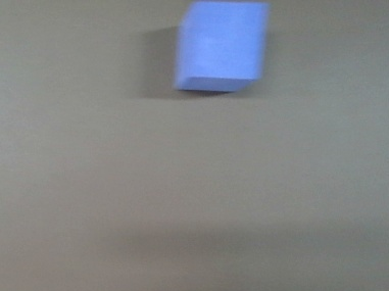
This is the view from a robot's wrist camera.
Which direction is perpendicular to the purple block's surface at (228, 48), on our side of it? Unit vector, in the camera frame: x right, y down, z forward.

(0.24, 0.00, -0.97)

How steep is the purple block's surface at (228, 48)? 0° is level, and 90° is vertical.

2 degrees

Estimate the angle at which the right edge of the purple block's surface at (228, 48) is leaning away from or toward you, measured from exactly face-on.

18 degrees away

